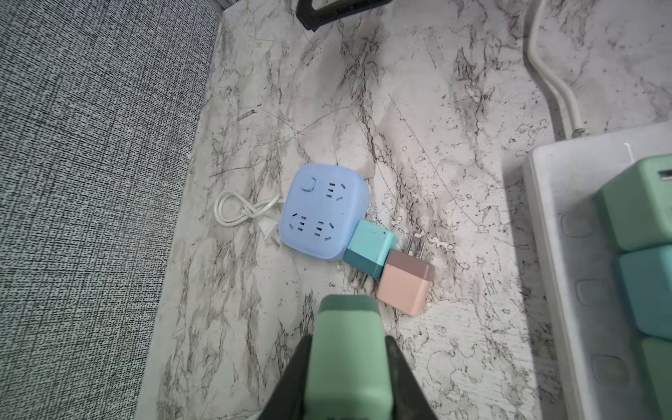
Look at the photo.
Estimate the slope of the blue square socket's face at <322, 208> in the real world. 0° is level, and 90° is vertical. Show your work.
Normal (right, down, forward): (-0.48, -0.25, -0.84)
Up: (-0.48, -0.25, -0.84)
Result: 0°.
